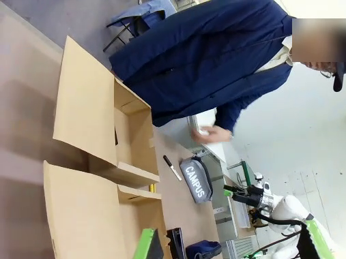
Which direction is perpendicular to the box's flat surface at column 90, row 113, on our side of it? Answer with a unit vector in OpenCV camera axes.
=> (0.93, -0.28, -0.24)
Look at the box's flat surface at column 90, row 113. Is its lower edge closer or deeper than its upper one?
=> Closer.
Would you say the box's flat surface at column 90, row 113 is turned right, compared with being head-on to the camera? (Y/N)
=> Y
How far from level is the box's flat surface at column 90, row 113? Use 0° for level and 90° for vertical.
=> 8 degrees.
